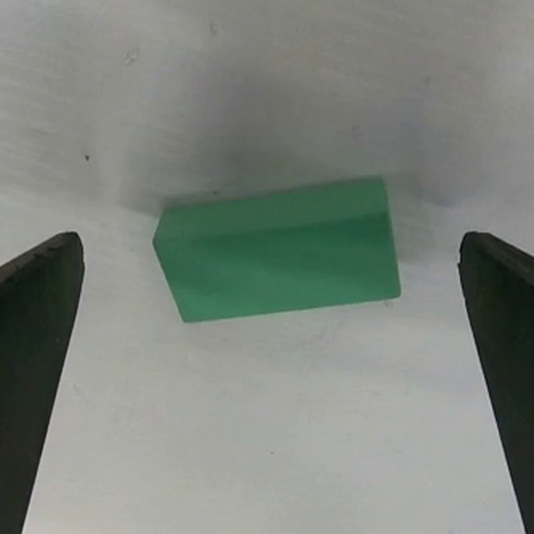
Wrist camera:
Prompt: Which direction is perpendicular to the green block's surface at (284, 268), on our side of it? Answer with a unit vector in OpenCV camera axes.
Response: x=-0.09, y=0.63, z=-0.77

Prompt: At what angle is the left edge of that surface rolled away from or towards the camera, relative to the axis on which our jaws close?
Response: 4 degrees away from the camera

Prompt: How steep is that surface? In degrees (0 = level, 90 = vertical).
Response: 2 degrees

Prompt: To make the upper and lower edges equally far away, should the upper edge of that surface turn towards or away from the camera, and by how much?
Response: turn it 39 degrees away from the camera

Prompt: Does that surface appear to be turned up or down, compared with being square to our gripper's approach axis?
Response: up

